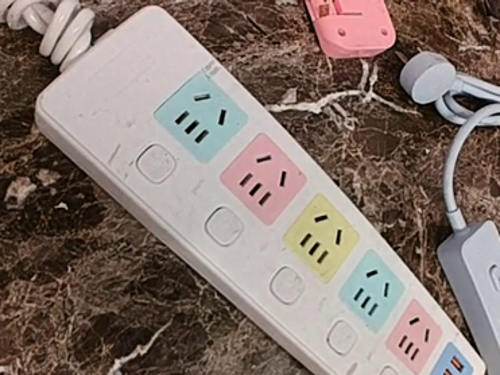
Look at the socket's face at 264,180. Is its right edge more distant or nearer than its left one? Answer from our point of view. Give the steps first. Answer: Normal (right, down, forward): (0.39, -0.18, -0.90)
Result: More distant
